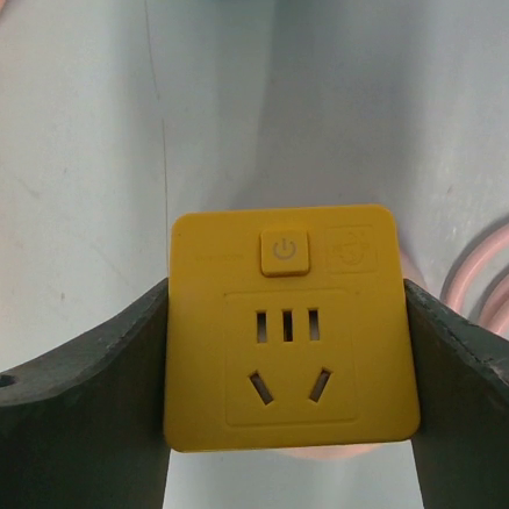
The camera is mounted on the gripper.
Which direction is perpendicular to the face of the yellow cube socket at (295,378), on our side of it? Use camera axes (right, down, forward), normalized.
x=-0.10, y=-0.20, z=-0.97
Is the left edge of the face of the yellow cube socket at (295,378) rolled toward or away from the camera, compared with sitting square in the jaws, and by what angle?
away by 2°
